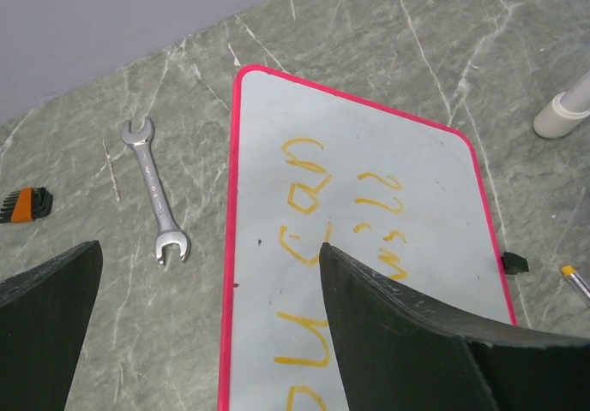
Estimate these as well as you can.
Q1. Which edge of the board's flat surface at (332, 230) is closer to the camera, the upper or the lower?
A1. Lower.

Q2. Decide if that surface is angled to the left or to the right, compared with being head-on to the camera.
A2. Right.

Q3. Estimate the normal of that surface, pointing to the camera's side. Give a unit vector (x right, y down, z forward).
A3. x=0.51, y=-0.35, z=-0.79

